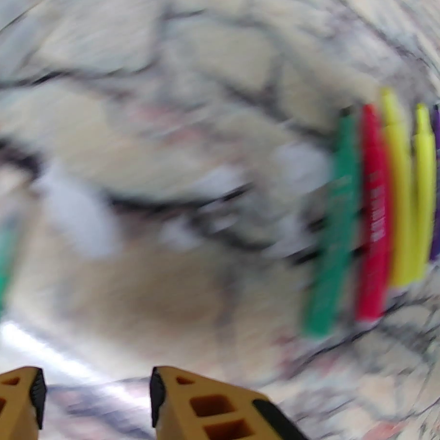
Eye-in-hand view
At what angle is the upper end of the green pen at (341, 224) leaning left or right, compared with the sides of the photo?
right by 8°

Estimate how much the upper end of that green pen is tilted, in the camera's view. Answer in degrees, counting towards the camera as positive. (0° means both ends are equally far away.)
-7

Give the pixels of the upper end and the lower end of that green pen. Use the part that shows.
(345, 108) and (314, 337)

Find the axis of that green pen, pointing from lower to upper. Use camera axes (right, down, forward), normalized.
(0.18, -0.98, 0.07)

